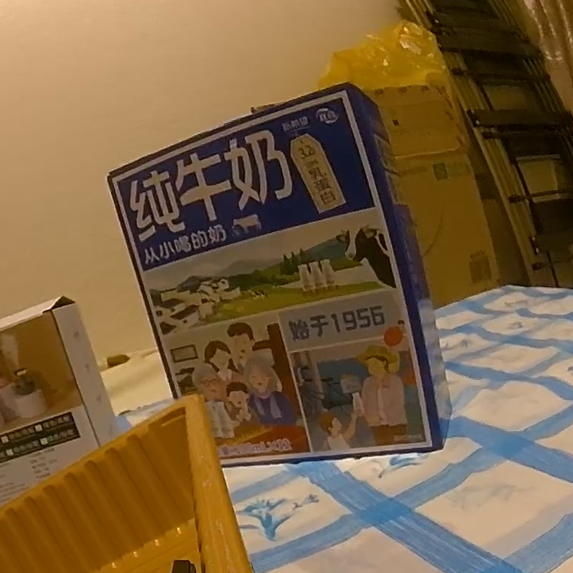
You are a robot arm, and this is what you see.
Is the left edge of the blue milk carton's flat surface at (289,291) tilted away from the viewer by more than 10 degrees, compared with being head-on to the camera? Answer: yes
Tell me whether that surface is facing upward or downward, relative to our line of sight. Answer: down
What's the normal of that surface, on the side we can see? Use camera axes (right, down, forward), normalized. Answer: (-0.34, 0.14, -0.93)
